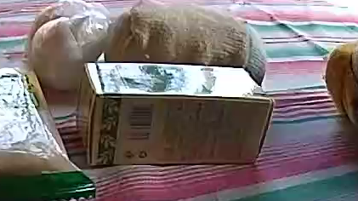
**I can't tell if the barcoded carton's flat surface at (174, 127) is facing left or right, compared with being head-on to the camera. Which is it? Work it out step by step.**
Normal (right, down, forward): [0.29, 0.43, -0.86]
Result: Right.

